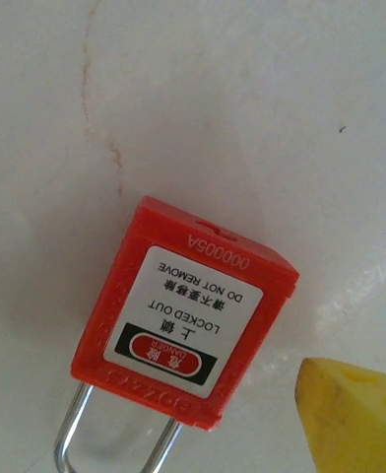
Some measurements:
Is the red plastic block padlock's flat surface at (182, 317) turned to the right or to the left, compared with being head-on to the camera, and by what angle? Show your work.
Normal (right, down, forward): (0.09, 0.24, -0.97)
Result: 4 degrees right

